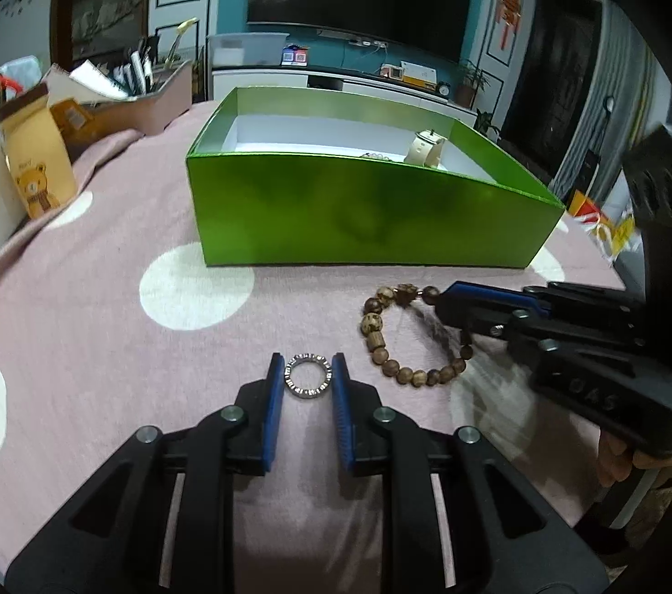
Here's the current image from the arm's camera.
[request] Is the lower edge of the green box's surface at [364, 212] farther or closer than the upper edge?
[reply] Farther
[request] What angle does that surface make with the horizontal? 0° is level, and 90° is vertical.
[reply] 90 degrees
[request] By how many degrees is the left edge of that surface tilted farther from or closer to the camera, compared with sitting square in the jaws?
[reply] 6 degrees closer to the camera
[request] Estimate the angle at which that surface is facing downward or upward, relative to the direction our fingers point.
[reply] 36 degrees downward
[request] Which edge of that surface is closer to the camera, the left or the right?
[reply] The left edge
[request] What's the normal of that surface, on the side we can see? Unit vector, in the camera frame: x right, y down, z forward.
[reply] (0.16, 0.80, -0.58)
